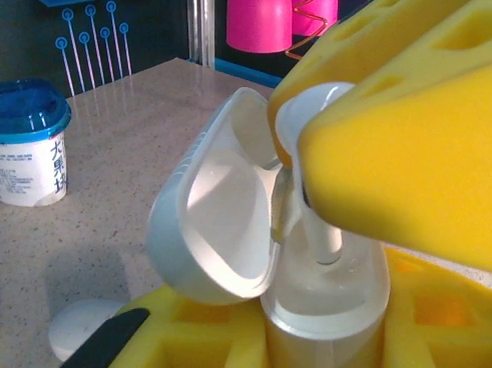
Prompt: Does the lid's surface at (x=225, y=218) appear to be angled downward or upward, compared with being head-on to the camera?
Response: Up

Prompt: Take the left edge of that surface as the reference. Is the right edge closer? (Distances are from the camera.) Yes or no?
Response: No

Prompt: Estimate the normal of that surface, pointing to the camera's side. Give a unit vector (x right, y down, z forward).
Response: x=0.74, y=-0.52, z=-0.42

